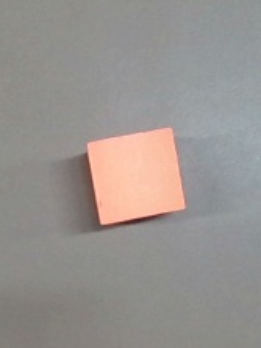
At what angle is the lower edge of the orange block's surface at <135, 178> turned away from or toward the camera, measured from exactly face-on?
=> toward by 4 degrees
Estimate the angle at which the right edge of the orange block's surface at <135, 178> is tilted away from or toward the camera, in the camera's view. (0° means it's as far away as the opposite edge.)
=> away by 3 degrees
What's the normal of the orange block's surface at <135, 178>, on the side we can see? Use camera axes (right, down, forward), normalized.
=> x=0.04, y=-0.08, z=-1.00
